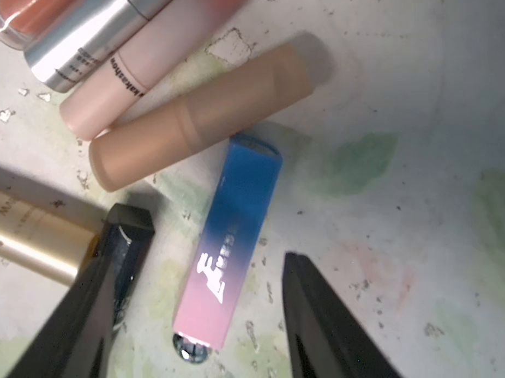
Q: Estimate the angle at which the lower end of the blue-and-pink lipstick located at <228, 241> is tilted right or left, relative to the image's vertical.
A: 18 deg left.
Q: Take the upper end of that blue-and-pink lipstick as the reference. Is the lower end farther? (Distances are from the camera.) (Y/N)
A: Y
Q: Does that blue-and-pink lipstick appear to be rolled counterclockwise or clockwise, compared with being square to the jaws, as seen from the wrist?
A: Clockwise.
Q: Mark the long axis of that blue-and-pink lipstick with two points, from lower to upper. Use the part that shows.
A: <189, 363> and <261, 139>
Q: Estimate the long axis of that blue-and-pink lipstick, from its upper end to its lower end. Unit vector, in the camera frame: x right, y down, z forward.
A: [-0.34, 0.89, 0.31]
